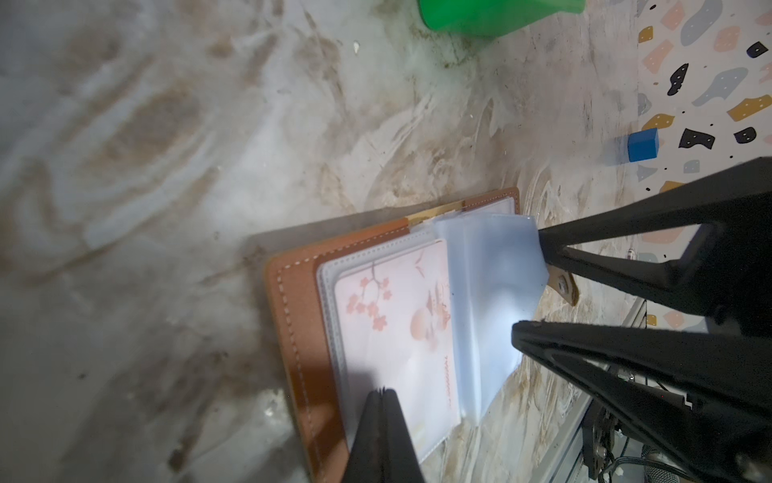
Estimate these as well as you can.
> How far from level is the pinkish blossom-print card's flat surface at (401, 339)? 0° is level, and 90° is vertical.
2 deg
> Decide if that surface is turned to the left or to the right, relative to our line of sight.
Right
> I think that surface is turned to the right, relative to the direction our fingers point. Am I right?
Yes
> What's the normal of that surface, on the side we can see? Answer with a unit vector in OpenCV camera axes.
x=0.63, y=0.03, z=-0.78
